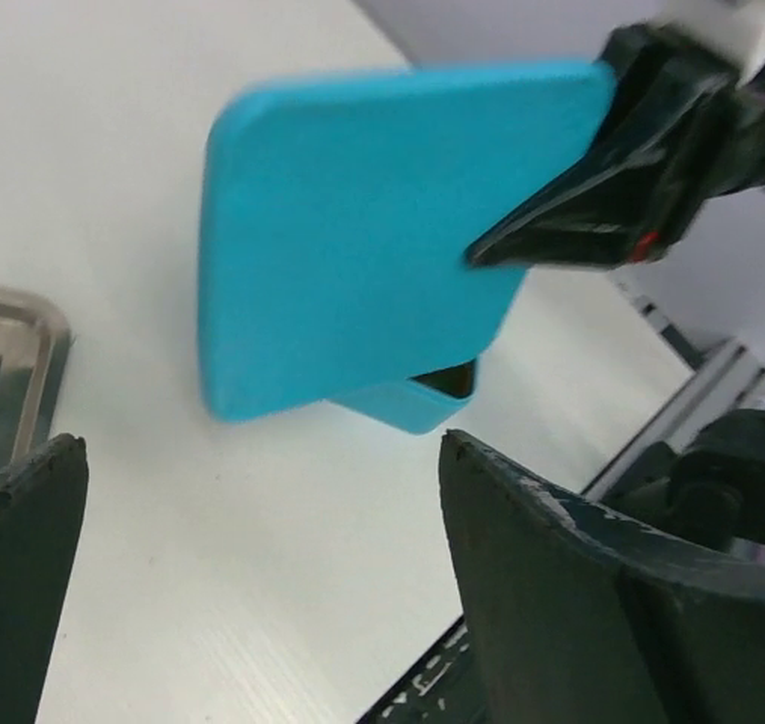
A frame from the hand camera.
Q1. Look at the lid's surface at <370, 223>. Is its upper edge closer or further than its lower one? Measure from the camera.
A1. closer

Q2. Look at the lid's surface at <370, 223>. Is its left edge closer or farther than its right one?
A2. closer

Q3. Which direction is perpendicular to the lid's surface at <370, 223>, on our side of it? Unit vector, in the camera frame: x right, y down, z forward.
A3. [0.47, 0.68, -0.56]

